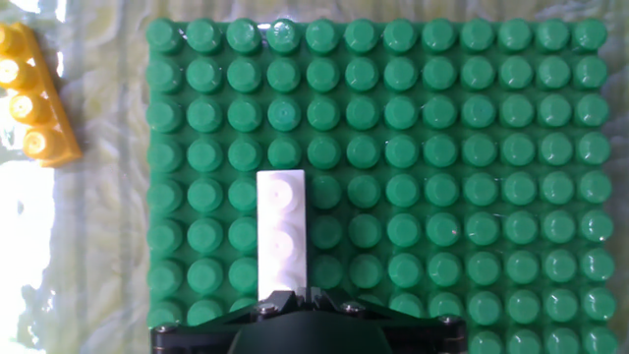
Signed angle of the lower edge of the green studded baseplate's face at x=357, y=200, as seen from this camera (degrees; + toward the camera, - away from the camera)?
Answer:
0
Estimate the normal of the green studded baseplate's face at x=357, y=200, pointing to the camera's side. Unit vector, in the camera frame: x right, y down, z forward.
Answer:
x=0.02, y=-0.05, z=-1.00
